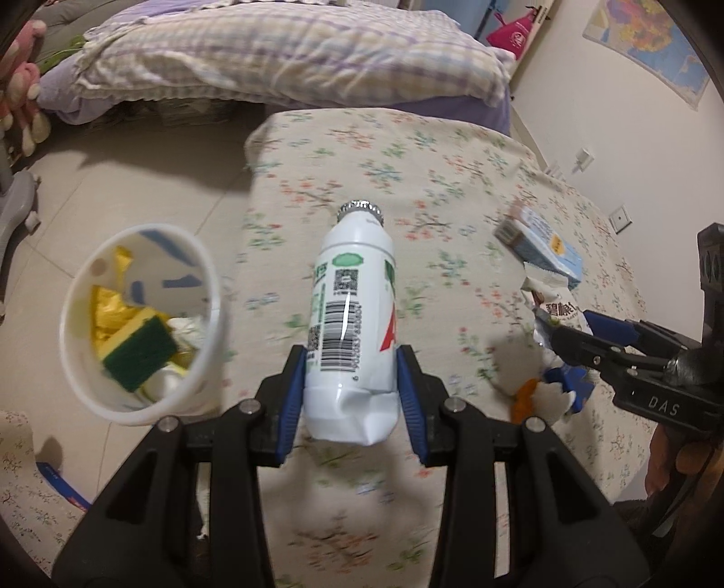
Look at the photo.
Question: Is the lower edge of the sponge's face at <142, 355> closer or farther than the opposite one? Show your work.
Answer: Normal (right, down, forward): [0.86, 0.31, -0.40]
Result: Farther.

